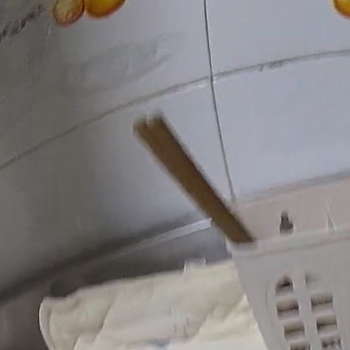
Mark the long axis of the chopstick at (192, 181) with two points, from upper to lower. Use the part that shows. (141, 116) and (247, 246)
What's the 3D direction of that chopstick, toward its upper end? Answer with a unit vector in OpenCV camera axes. (-0.57, -0.63, -0.53)
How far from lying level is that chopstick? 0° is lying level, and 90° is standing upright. 64 degrees
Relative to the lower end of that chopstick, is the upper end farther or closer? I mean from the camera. closer
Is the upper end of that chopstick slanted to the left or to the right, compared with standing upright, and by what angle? 20 degrees left
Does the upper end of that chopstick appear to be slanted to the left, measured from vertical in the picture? yes
